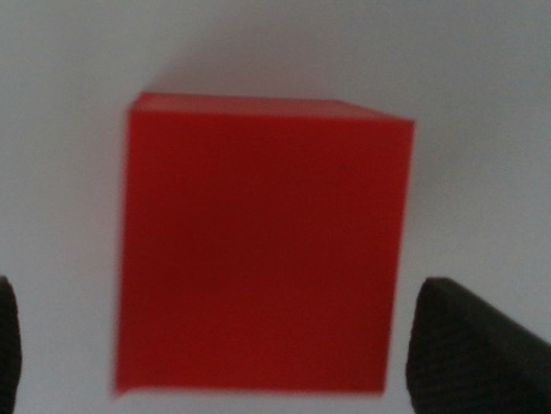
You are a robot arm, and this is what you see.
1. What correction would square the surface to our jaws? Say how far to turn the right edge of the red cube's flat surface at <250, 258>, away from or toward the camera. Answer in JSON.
{"turn": "toward", "degrees": 2}
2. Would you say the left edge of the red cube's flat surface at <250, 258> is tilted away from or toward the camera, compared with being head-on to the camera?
toward
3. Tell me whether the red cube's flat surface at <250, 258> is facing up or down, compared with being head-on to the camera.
down
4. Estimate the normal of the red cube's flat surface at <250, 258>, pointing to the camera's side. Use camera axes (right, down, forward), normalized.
[0.18, 0.23, -0.96]
